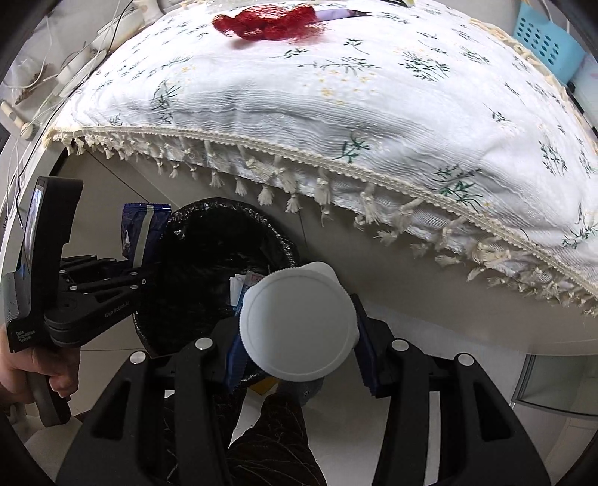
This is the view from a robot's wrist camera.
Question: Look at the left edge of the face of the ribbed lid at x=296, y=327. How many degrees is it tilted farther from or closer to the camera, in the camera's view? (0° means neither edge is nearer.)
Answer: farther from the camera by 1 degree

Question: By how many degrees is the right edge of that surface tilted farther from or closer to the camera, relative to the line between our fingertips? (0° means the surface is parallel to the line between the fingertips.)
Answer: 0 degrees

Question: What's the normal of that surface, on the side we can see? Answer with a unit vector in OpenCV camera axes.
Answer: x=-0.01, y=-0.26, z=-0.97

